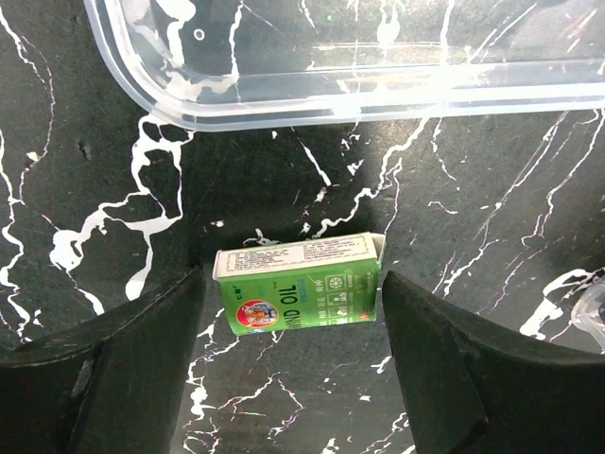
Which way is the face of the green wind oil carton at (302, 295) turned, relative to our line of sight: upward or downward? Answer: Downward.
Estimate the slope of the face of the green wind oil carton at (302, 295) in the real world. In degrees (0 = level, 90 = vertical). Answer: 5°.
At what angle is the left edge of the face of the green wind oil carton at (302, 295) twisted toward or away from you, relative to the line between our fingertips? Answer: 2° toward me.
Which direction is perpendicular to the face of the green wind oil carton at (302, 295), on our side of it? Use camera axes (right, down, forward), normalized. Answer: x=0.05, y=0.54, z=-0.84
